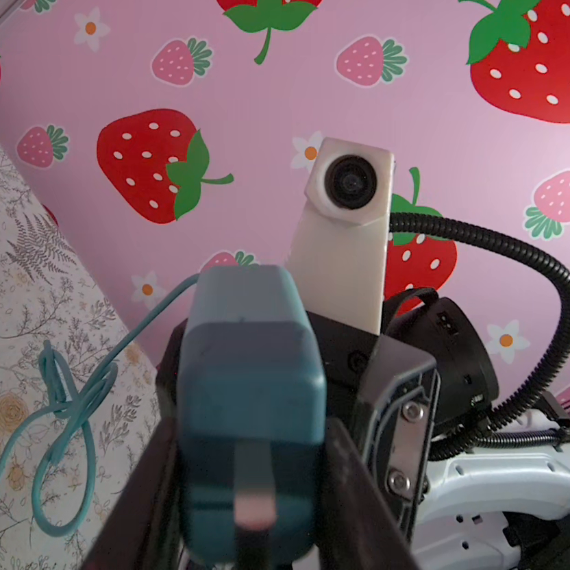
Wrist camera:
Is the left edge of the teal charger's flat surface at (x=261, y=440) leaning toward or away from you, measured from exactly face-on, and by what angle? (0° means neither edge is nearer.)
Toward by 2°
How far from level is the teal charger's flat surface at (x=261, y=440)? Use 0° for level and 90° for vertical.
82°
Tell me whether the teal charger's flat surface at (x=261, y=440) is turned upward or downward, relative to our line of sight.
Down
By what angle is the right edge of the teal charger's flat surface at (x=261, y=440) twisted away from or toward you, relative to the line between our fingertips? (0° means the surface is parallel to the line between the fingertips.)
0°
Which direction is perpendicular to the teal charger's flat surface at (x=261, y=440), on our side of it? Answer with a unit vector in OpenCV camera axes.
[0.09, 0.29, -0.95]
